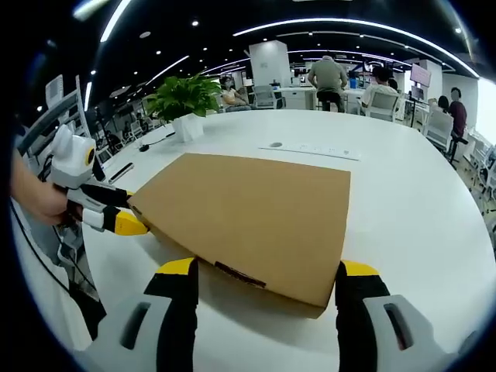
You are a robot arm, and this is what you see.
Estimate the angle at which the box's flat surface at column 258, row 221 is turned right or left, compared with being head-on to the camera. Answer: Left by 11 degrees.
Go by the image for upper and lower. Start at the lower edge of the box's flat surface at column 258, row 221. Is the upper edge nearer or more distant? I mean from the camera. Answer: More distant.
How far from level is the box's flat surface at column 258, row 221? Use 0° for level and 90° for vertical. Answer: 3 degrees.
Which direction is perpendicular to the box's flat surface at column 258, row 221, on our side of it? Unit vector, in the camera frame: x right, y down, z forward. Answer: x=-0.18, y=-0.77, z=-0.61
